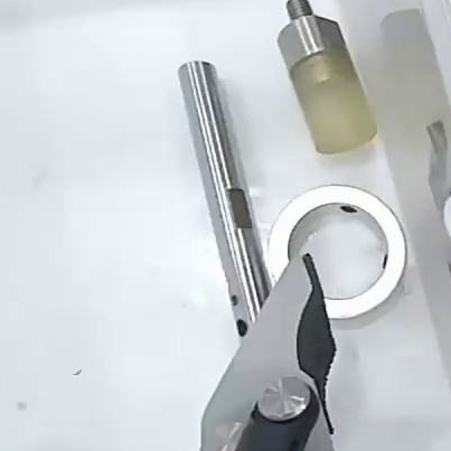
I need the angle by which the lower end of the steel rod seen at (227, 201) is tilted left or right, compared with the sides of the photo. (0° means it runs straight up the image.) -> Right by 14°.
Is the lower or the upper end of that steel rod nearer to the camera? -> The lower end.
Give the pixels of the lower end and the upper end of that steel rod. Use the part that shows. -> (260, 330) and (193, 61)
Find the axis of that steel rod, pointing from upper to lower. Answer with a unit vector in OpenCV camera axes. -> x=0.20, y=0.94, z=-0.29
